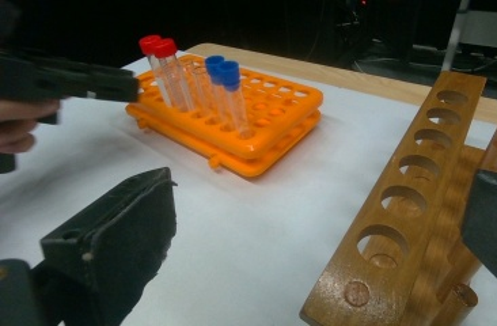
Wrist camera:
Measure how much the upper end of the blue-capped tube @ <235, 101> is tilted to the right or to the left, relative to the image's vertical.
13 degrees to the left
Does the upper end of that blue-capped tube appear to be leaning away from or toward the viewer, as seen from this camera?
toward the viewer
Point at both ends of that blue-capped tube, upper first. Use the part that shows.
<226, 61> and <244, 138>
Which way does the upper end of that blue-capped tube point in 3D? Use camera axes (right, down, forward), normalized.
(-0.16, -0.66, -0.74)
